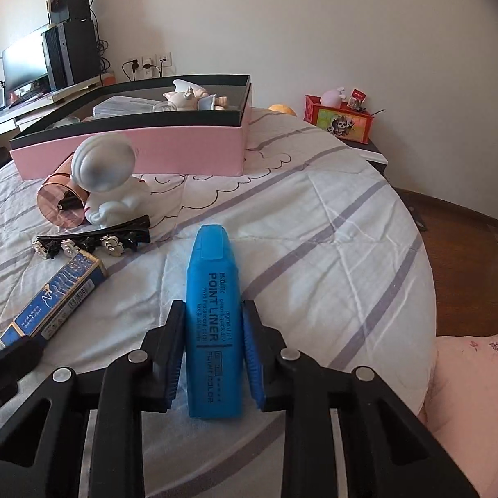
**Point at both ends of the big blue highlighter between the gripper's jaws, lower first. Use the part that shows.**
[218, 419] and [211, 224]

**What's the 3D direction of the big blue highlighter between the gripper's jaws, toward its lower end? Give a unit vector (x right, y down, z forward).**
(0.11, 0.81, -0.57)

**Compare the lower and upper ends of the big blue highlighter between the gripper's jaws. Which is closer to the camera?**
Lower

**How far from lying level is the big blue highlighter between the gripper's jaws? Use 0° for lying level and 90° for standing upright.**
8°

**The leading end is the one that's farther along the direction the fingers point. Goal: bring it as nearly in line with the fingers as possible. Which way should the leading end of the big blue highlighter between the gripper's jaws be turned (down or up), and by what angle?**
Turn it 39° down

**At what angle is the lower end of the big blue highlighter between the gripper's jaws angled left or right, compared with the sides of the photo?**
2° right

